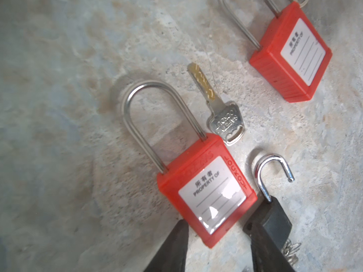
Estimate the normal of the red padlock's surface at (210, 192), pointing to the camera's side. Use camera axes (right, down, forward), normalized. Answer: [0.16, 0.09, -0.98]
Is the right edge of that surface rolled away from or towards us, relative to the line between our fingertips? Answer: away
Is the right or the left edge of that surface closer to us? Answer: left
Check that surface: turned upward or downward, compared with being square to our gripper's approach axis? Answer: up
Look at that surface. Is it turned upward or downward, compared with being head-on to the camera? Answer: down
